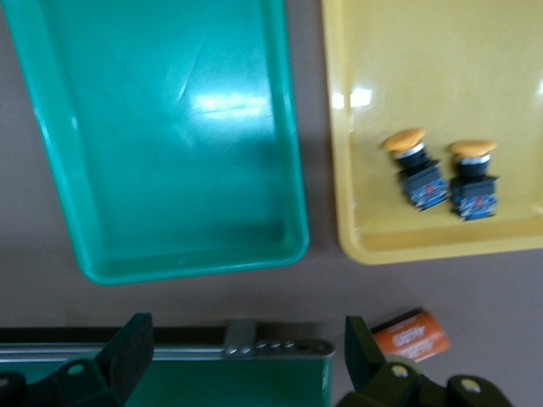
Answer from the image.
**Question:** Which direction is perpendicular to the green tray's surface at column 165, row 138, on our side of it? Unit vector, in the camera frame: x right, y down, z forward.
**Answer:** (-0.02, 0.24, -0.97)

